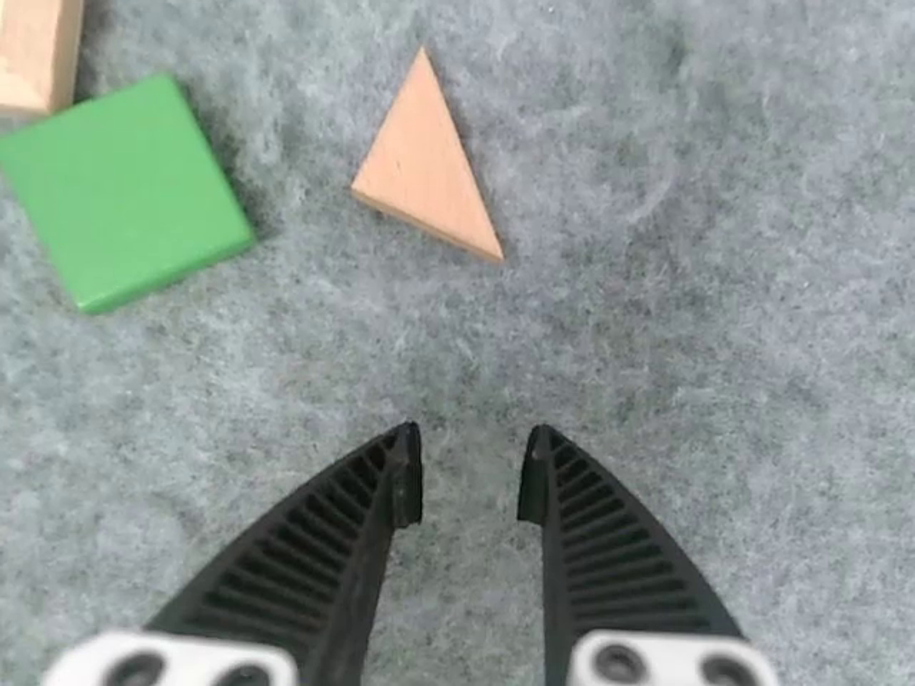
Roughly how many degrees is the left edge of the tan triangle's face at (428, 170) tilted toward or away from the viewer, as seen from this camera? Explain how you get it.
Normal (right, down, forward): x=0.14, y=0.02, z=-0.99
Result: Toward the viewer by 6°
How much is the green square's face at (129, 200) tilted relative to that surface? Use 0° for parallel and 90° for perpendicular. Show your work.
Normal (right, down, forward): x=0.24, y=0.01, z=-0.97
Other normal: x=0.14, y=0.02, z=-0.99
Result: 6°
